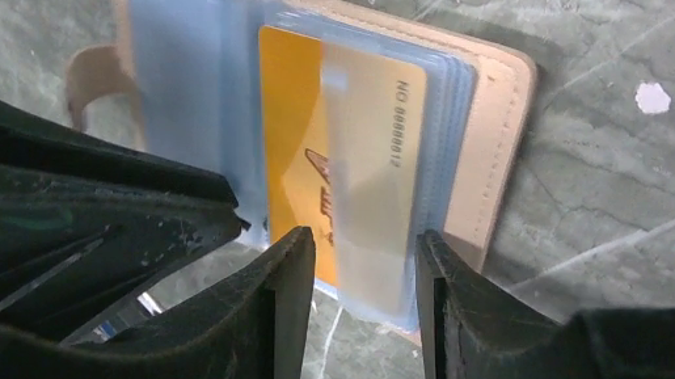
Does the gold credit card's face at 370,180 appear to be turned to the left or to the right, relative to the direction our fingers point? Left.
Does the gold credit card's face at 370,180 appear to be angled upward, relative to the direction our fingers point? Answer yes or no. Yes.
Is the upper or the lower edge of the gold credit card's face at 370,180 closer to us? Upper.
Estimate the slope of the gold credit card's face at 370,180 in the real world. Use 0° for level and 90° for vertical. 3 deg.
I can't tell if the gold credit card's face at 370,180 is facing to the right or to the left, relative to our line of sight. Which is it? Left.
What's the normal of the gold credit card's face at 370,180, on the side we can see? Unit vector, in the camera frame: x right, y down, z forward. x=-0.57, y=0.39, z=-0.73
